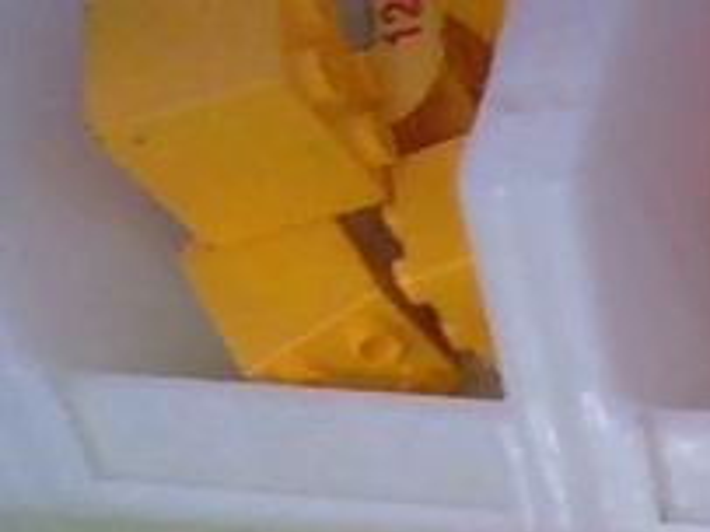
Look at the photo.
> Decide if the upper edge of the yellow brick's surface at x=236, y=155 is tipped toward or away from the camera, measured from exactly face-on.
Toward the camera.
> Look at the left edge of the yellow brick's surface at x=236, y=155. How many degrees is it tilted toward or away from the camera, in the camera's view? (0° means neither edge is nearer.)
3° away from the camera.
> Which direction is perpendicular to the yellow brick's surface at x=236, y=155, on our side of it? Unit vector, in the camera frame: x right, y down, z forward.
[0.00, 0.74, -0.67]
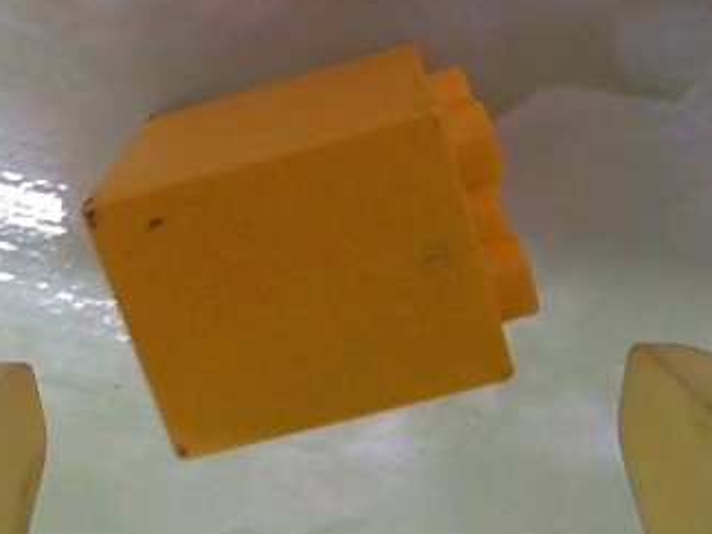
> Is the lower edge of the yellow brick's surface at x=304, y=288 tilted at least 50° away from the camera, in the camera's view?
No.
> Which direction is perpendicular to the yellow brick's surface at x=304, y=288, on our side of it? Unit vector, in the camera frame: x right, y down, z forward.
[0.01, 0.43, -0.90]
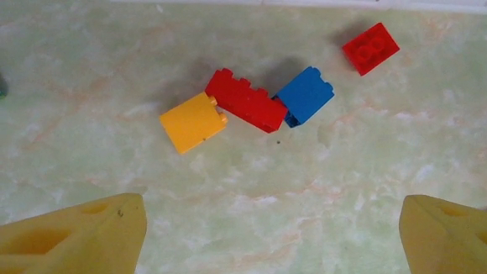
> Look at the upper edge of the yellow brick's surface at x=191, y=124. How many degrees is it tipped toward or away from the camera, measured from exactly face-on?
6° away from the camera.
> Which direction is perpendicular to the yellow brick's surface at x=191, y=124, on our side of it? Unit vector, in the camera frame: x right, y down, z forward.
[0.14, -0.07, -0.99]
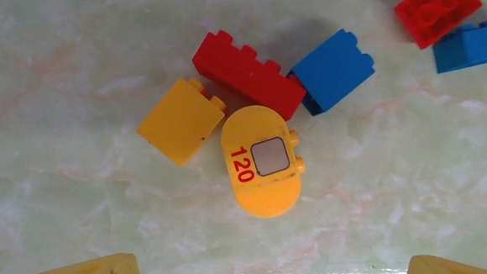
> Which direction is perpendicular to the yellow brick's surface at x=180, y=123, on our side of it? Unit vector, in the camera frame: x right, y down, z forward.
[0.02, 0.00, -1.00]
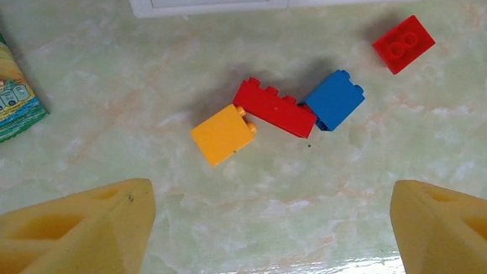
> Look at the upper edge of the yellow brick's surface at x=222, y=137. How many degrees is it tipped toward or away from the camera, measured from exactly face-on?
2° toward the camera.
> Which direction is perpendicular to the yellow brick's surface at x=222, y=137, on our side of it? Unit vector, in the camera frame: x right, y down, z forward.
[0.04, 0.03, -1.00]
